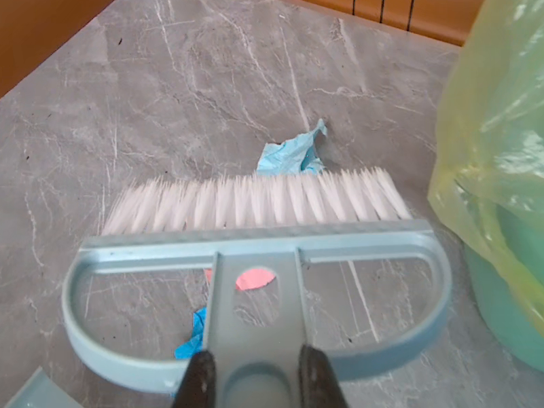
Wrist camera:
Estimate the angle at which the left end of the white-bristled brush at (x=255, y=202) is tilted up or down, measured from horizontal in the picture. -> 4 deg down
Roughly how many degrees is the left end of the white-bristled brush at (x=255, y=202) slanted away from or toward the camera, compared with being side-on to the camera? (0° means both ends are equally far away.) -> 3 deg toward
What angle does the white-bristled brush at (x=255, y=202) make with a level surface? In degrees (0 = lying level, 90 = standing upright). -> 7 deg
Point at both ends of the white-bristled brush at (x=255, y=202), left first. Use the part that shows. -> (x=100, y=212) and (x=408, y=192)
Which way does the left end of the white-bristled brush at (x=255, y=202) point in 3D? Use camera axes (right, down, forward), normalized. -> x=-0.99, y=0.06, z=-0.08
